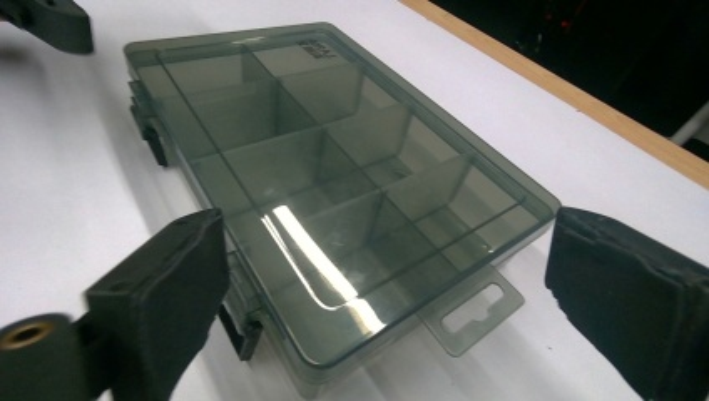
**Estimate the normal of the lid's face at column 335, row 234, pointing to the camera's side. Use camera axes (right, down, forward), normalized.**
x=0.17, y=-0.72, z=-0.67

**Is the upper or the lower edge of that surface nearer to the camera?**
Lower

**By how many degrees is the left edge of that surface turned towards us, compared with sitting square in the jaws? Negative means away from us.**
9

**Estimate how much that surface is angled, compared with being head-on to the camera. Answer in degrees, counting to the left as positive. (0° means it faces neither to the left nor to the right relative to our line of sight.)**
-10

